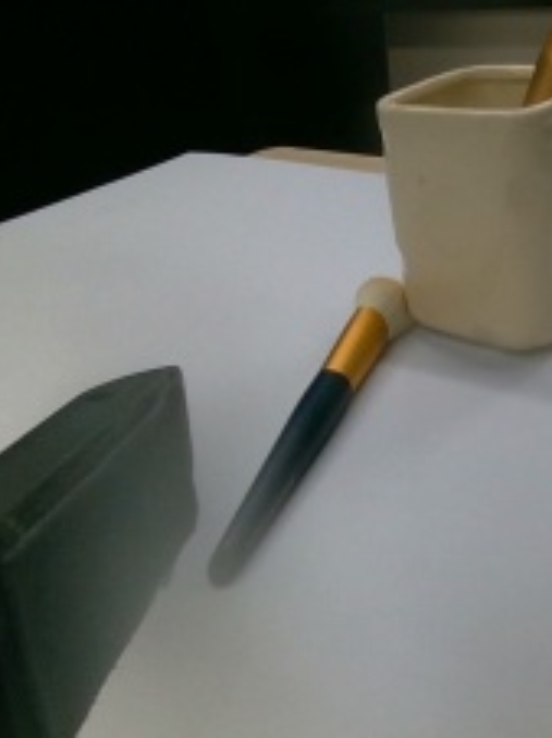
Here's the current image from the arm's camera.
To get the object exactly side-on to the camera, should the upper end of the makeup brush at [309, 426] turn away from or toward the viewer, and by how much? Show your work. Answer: Ends: upper [400, 284]; lower [210, 580]
Axis, lower to upper (right, down, forward): [0.46, -0.62, 0.63]
Result: Turn it 40 degrees toward the viewer
